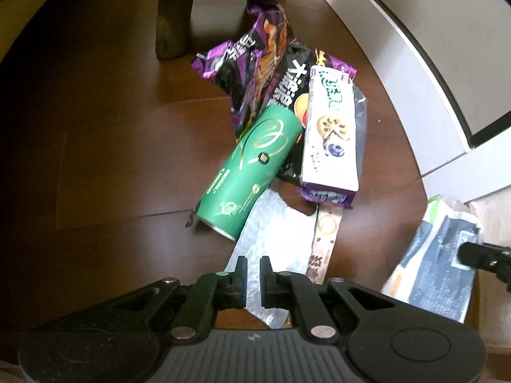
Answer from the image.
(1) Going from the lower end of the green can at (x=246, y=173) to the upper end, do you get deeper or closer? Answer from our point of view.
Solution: deeper
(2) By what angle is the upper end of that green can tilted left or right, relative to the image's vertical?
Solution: right by 33°
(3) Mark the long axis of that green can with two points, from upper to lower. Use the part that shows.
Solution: (x=289, y=109) and (x=206, y=238)
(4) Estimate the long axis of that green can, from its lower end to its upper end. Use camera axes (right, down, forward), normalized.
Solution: (0.49, -0.81, 0.31)
